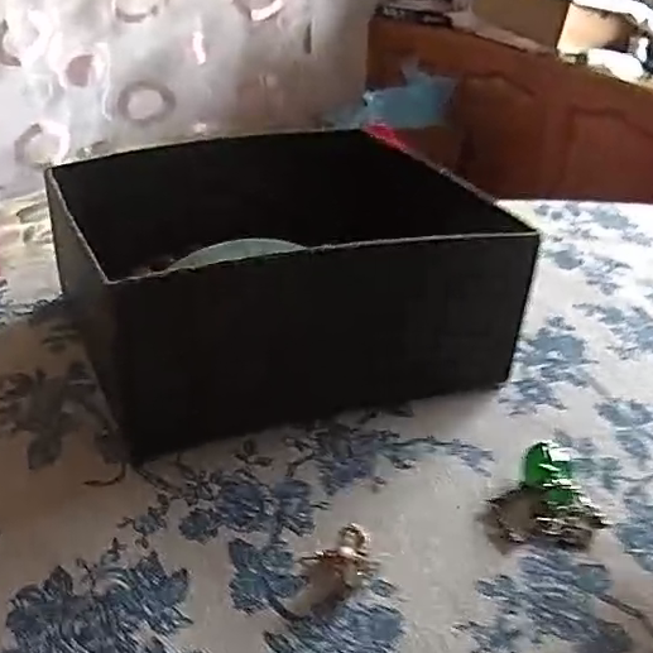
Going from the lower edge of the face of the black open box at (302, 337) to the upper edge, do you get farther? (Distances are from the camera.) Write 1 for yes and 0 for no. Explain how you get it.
Normal (right, down, forward): (0.40, 0.46, -0.79)
Result: 0

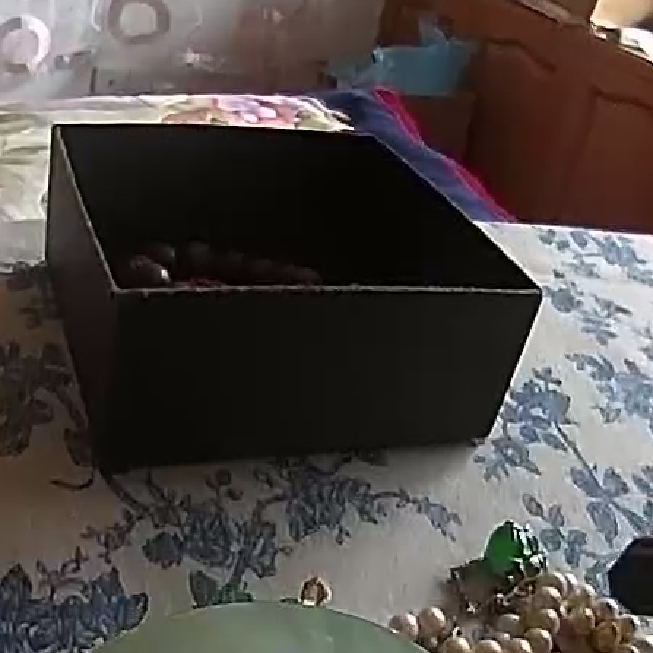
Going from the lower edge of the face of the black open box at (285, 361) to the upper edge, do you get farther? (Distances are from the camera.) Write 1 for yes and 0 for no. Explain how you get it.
Normal (right, down, forward): (0.36, 0.53, -0.77)
Result: 0

